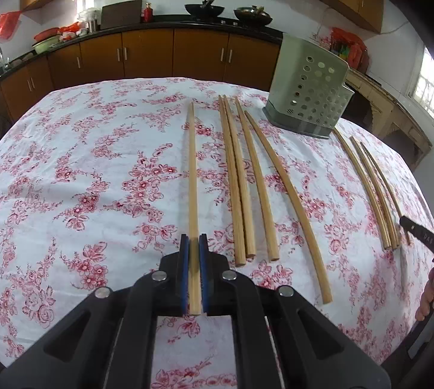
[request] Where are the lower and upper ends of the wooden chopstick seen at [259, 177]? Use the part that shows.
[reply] [273, 260] and [235, 97]
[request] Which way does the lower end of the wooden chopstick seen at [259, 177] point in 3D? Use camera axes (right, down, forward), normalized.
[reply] (0.03, 0.80, -0.59)
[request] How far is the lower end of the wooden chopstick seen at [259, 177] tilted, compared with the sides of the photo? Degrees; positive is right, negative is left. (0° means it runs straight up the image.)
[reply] 13
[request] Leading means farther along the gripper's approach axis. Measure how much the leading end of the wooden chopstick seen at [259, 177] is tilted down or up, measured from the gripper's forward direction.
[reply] Up by 39°
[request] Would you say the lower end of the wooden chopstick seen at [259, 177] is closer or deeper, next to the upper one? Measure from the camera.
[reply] Closer
